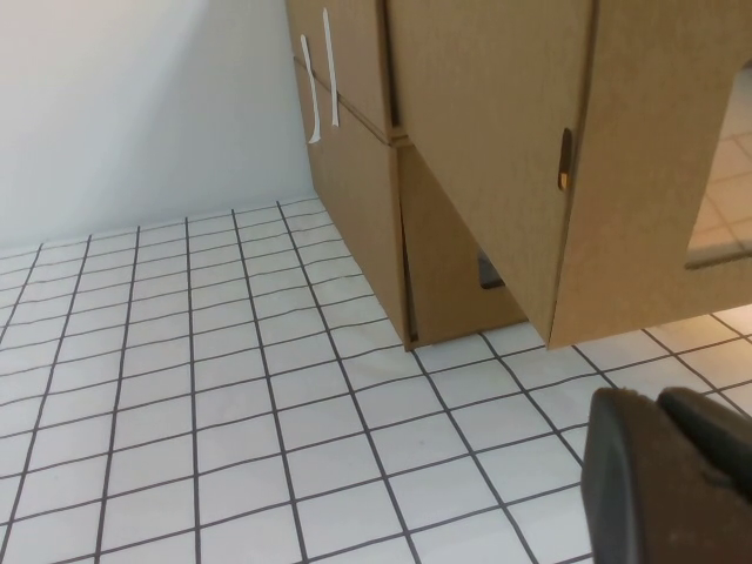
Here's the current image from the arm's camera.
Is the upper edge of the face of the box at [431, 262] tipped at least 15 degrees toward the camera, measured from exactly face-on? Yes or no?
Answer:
yes
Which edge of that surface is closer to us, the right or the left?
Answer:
left
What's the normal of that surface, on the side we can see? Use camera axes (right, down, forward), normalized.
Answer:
x=0.18, y=0.46, z=-0.87
